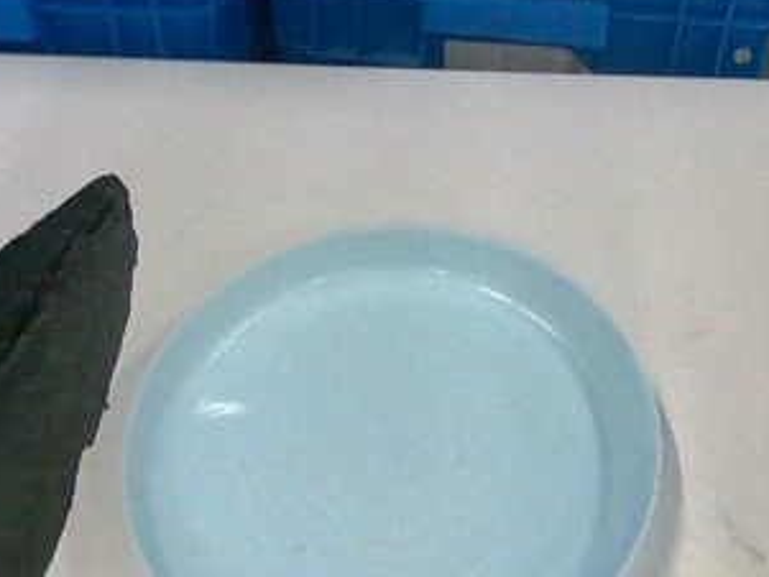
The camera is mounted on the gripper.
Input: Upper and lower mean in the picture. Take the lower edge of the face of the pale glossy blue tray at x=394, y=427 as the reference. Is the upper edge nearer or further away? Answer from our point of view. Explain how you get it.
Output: Normal (right, down, forward): (-0.01, -0.70, -0.72)
Result: Further away
